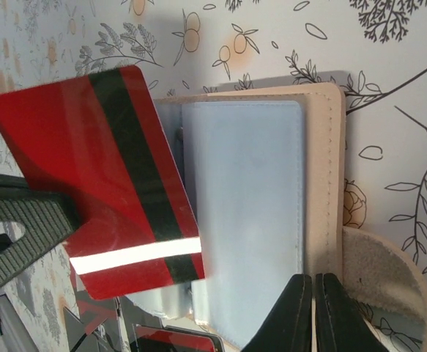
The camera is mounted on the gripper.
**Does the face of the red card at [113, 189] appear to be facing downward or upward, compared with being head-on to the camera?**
Down.

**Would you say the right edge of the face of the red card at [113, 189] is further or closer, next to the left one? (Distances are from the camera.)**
Closer.

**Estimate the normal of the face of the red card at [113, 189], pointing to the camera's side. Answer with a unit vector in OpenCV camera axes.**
(-0.17, 0.27, -0.95)

